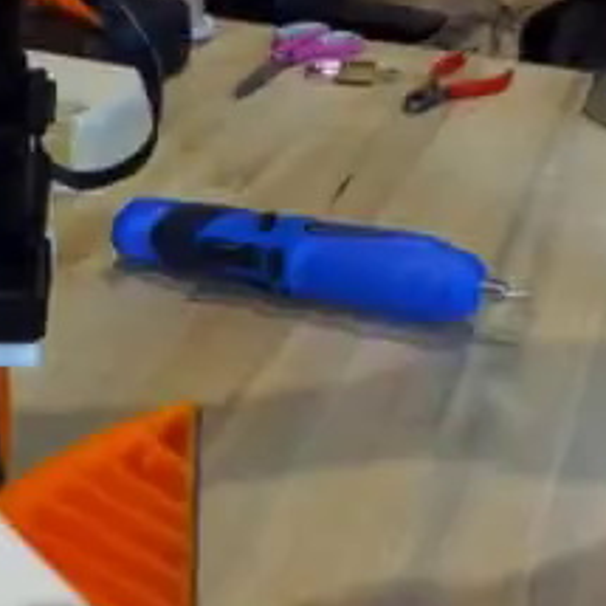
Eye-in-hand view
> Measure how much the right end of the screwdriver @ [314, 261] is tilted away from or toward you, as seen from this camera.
15 deg toward me.
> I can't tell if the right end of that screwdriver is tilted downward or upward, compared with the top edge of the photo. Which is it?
Downward.
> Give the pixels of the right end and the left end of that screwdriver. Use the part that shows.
[524, 298] and [113, 225]
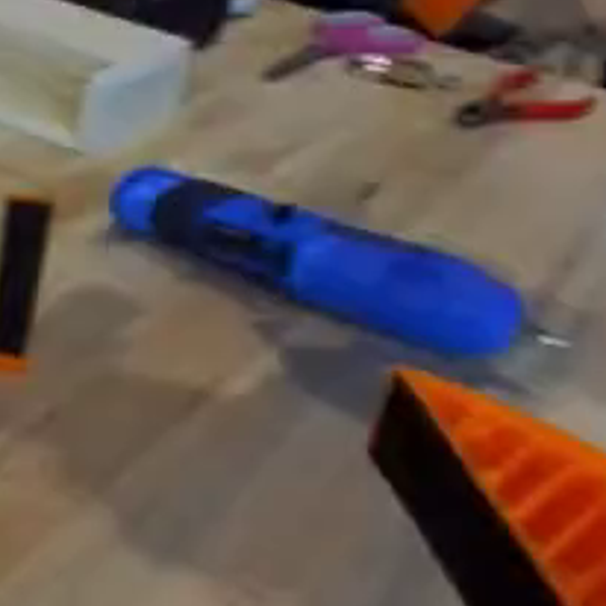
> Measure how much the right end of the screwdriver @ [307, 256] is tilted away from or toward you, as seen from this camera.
16 deg toward me.
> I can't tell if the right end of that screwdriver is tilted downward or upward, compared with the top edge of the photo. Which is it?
Downward.
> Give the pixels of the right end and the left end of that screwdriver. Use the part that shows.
[522, 335] and [115, 186]
